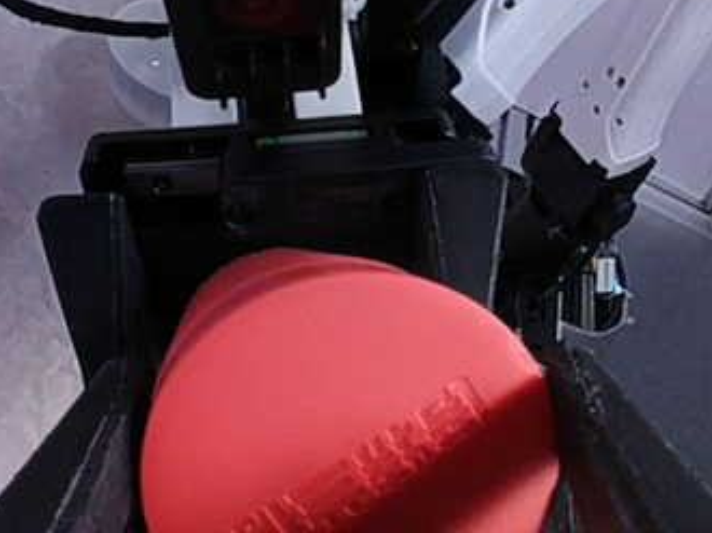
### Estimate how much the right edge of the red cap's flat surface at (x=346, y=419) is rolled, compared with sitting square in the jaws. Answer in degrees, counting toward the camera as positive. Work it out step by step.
Normal (right, down, forward): [0.15, -0.04, -0.99]
Line between the fingertips: [1.00, -0.02, 0.01]
Result: -8

